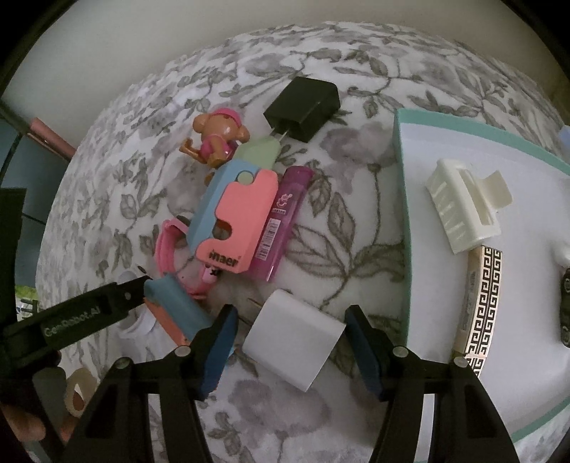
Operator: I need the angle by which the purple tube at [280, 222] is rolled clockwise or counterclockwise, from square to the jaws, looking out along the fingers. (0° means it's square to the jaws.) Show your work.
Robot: Ends: upper [301, 164]; lower [259, 281]
Axis, lower to upper (right, down, forward): (0.33, -0.92, 0.20)
Fingers: (0.02, -0.17, 0.99)
Result: 20 deg CW
